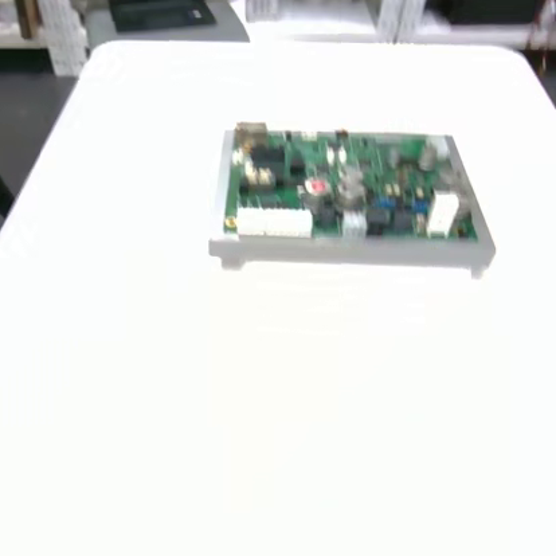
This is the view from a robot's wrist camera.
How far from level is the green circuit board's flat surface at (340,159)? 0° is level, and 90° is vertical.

1 degree

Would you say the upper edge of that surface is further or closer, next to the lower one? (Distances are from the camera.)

Further

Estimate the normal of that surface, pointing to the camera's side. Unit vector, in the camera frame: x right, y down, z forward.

(0.05, -0.76, -0.64)

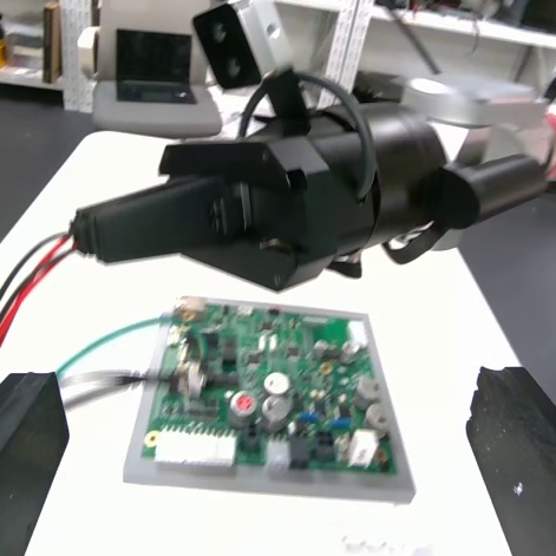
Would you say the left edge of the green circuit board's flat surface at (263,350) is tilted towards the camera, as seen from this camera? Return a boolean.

True

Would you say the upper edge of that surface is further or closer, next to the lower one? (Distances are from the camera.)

Further

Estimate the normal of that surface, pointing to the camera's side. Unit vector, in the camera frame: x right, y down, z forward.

(0.17, -0.75, -0.64)

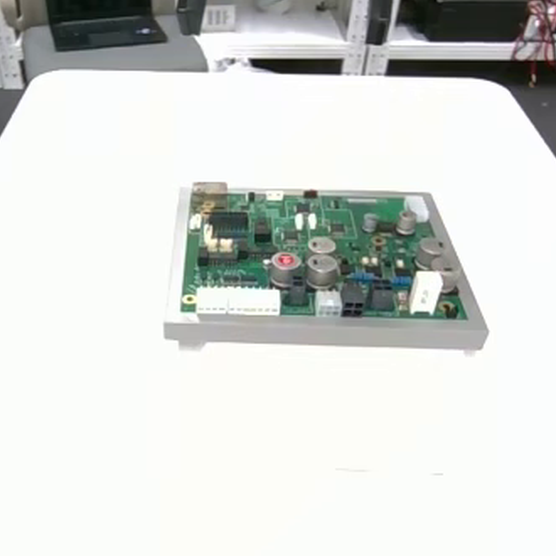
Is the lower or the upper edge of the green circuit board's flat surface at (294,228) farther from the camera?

Upper

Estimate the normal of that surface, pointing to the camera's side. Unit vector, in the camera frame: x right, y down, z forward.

(0.06, -0.81, -0.58)

